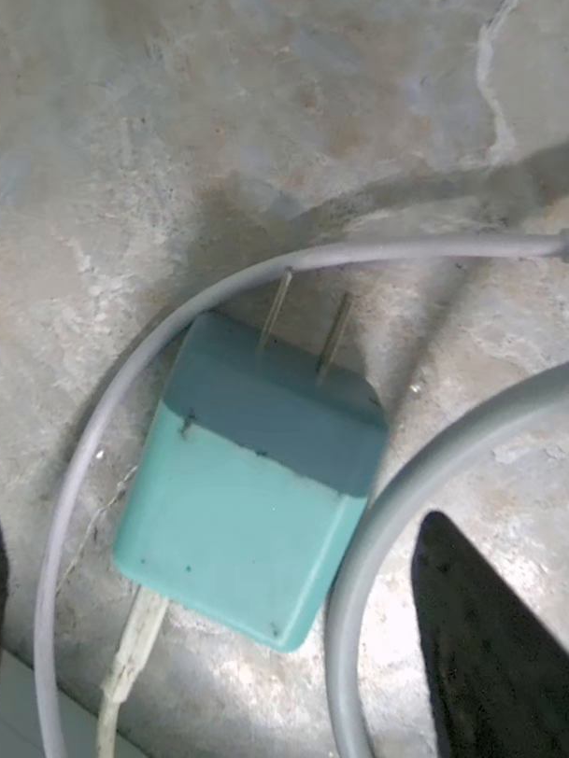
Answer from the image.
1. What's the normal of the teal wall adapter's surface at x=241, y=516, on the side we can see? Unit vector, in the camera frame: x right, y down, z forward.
[0.00, 0.36, -0.93]
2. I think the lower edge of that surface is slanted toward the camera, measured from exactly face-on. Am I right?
No.
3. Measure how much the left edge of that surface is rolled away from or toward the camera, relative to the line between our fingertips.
7° away from the camera.
